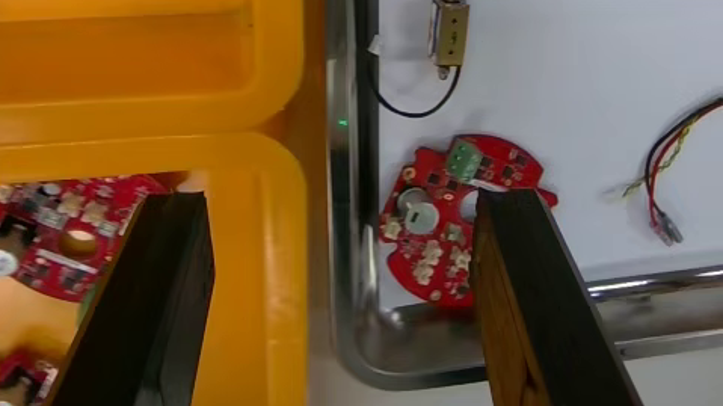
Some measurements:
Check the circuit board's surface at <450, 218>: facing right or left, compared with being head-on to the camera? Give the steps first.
Normal (right, down, forward): (0.22, 0.46, -0.86)
Result: right
